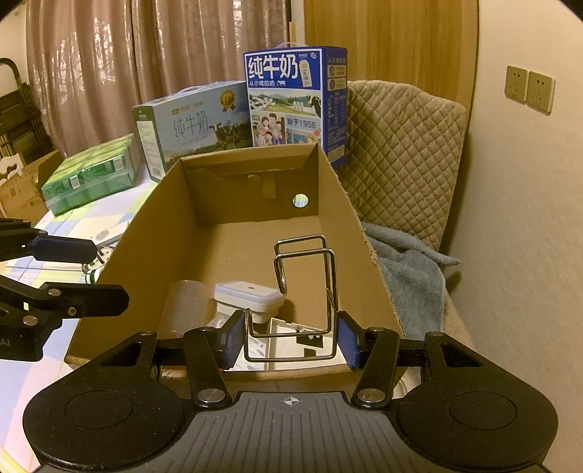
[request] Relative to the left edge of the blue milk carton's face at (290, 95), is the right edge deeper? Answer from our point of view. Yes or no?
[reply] no
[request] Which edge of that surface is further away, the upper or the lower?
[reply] lower
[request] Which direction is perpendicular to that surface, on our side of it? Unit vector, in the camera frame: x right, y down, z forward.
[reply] (-0.62, 0.50, -0.60)
